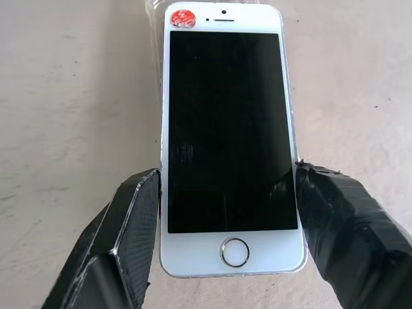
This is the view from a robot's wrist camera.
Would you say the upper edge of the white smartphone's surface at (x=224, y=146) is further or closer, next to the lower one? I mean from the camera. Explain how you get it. Normal (right, down, forward): [0.05, -0.25, -0.97]
Result: Further
